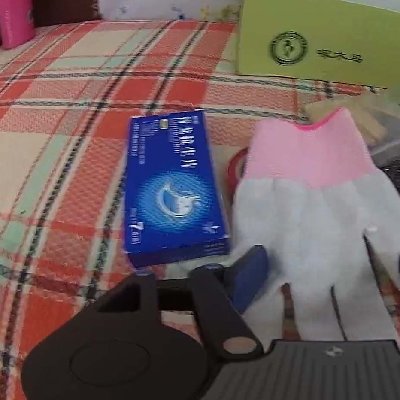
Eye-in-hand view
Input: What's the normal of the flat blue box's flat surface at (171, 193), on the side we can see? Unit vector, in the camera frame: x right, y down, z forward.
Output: x=-0.09, y=-0.61, z=-0.79
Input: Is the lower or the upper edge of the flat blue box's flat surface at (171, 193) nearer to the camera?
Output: Lower
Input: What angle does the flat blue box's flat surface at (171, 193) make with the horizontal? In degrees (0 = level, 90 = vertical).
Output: 1°
